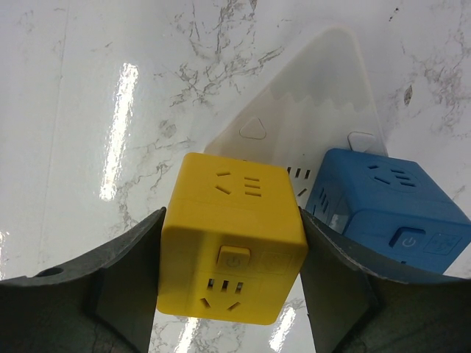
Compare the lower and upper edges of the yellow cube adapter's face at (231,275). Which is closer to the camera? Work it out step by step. Normal (right, down, forward): x=0.00, y=0.41, z=-0.91
Result: Upper.
